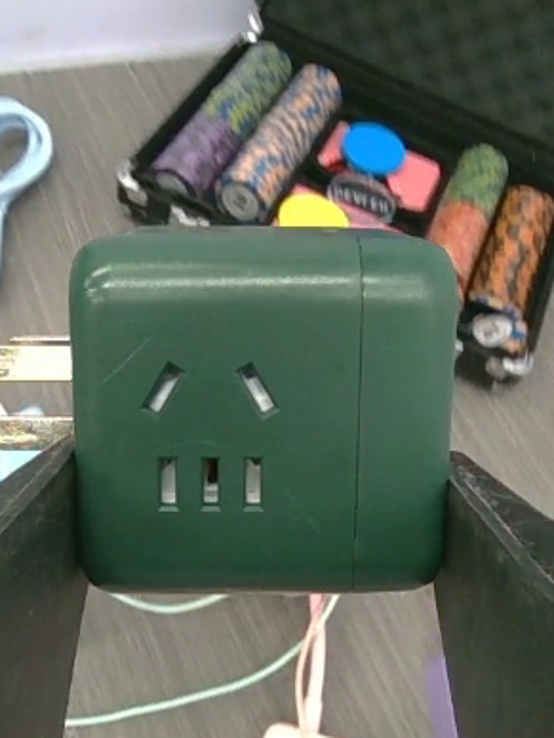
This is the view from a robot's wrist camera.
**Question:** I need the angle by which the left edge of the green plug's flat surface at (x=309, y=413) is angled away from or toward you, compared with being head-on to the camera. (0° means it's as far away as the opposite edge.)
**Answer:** toward me by 3 degrees

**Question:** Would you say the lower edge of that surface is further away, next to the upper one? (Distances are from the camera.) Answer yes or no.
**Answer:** yes

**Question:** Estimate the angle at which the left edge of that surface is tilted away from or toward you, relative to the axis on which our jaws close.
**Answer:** toward me by 1 degree

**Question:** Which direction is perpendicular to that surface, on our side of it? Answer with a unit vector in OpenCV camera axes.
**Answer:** [0.02, 0.14, -0.99]

